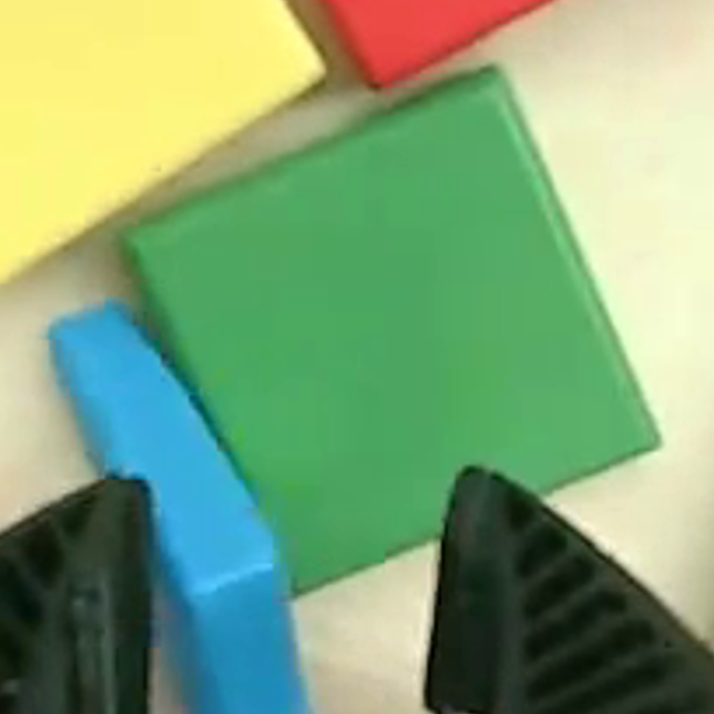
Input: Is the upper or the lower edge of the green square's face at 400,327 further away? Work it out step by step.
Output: Normal (right, down, forward): x=0.00, y=0.23, z=-0.97
Result: the lower edge
